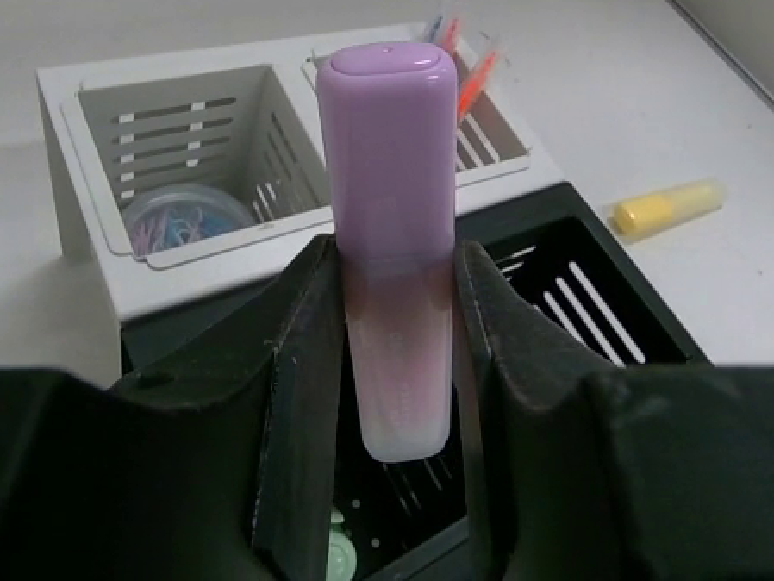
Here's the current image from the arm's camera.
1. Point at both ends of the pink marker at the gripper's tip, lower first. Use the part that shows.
x=411, y=460 and x=382, y=43
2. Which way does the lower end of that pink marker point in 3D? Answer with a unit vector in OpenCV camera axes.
x=0.06, y=0.70, z=0.71
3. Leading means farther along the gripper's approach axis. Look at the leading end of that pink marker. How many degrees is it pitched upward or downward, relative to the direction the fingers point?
up by 75 degrees
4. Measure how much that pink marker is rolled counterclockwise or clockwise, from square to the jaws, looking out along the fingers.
CCW by 1 degree
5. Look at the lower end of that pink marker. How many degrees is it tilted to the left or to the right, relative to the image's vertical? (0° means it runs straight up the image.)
right by 4 degrees
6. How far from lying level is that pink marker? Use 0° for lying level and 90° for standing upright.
66 degrees
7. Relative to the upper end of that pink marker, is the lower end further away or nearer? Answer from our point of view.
further away
